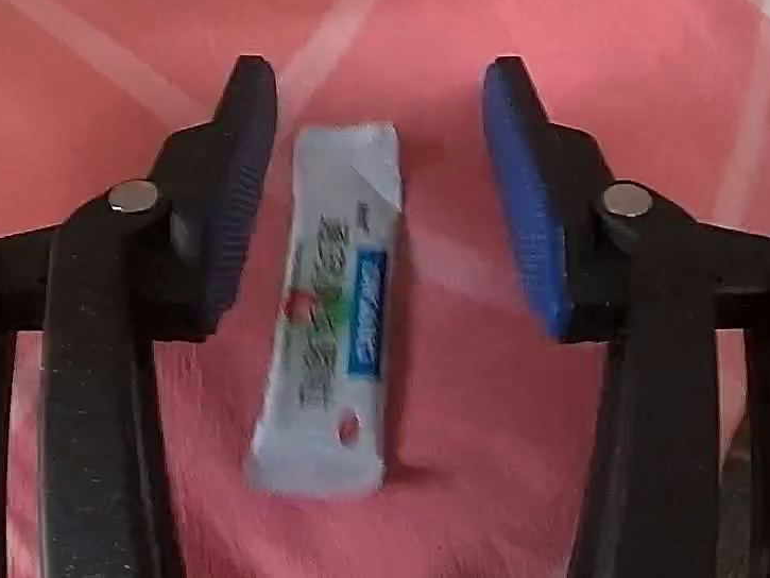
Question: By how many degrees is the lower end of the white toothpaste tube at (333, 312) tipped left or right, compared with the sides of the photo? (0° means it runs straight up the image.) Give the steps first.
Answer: Ends: lower (311, 499); upper (355, 120)
Result: left by 7 degrees

